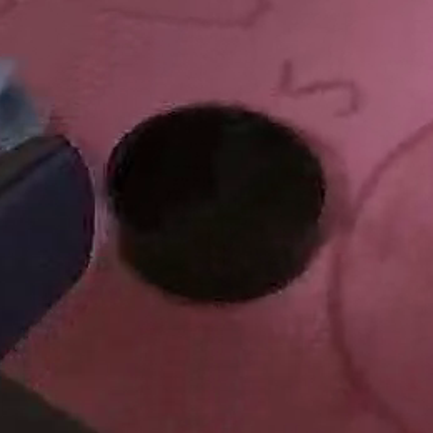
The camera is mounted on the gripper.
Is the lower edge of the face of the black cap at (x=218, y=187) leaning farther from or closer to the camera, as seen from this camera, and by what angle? 44 degrees closer.
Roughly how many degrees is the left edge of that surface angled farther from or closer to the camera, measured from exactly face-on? 6 degrees farther.
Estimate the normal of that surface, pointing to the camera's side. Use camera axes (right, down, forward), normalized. (-0.08, -0.67, -0.73)
